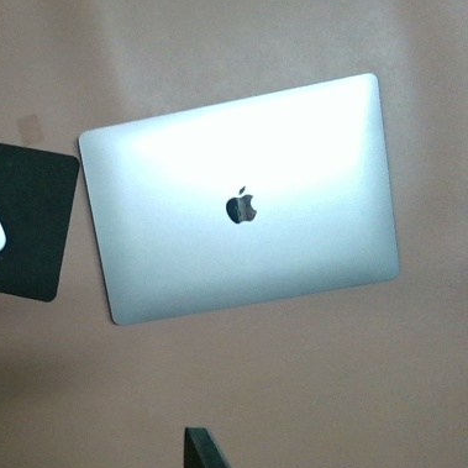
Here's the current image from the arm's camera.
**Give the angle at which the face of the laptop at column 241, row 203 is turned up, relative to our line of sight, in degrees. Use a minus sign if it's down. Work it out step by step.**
Normal (right, down, forward): (0.23, 0.08, -0.97)
Result: -1

